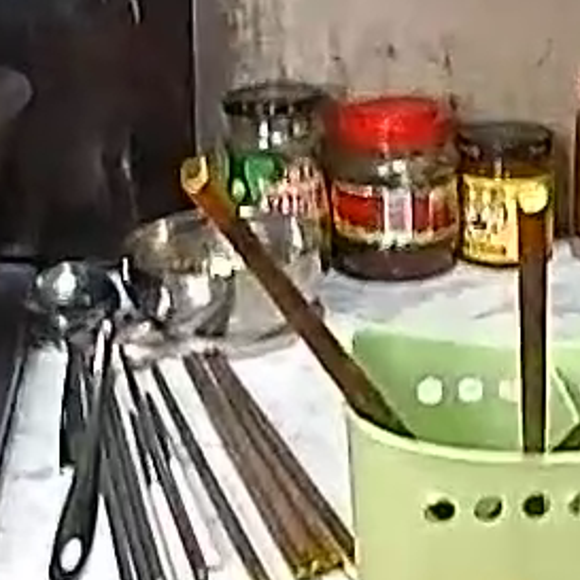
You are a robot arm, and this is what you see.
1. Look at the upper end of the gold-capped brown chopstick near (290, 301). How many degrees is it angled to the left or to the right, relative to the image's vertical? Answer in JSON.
{"direction": "left", "degrees": 38}
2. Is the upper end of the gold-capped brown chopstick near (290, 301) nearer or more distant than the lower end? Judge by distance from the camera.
nearer
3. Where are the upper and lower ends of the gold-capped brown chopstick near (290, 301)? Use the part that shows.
(182, 162) and (399, 440)
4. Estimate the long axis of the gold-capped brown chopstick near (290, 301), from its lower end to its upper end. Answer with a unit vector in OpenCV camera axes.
[-0.46, -0.59, -0.66]
